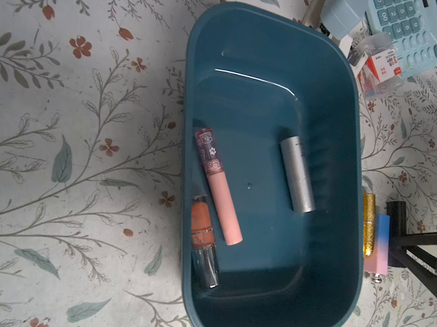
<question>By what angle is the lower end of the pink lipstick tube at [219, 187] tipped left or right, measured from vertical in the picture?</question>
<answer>16 degrees right</answer>
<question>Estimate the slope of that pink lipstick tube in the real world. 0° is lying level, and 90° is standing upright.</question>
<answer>1 degree</answer>
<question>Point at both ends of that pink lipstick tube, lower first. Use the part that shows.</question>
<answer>[235, 244] and [202, 128]</answer>
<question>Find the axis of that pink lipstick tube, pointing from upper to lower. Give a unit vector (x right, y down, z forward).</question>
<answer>x=0.29, y=0.95, z=-0.07</answer>
